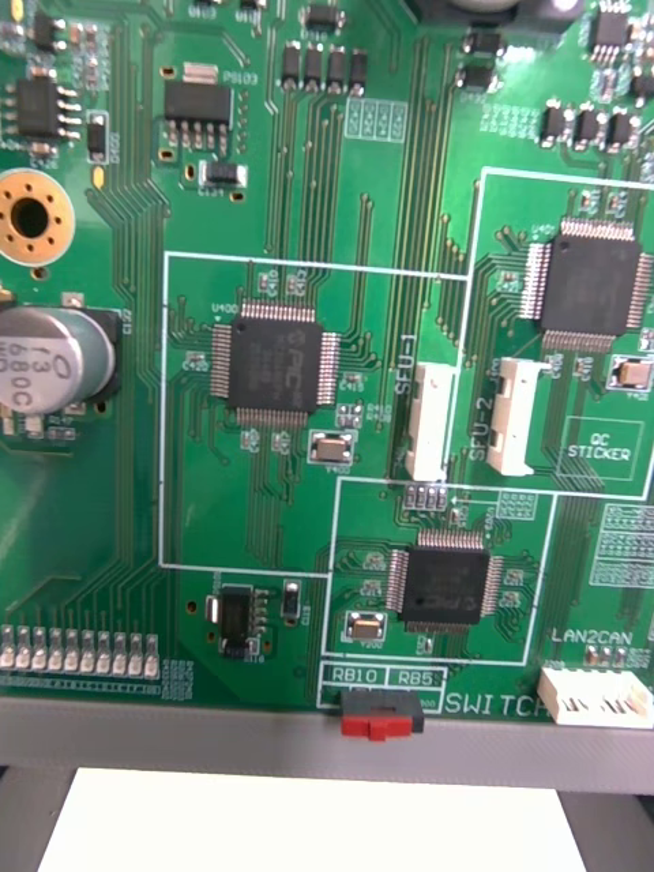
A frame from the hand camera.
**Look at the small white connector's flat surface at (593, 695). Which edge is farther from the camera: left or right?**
the right edge

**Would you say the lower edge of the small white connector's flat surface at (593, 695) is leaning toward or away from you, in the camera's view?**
toward me

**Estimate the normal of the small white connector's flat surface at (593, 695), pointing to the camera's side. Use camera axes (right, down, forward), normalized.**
(0.14, -0.70, -0.70)

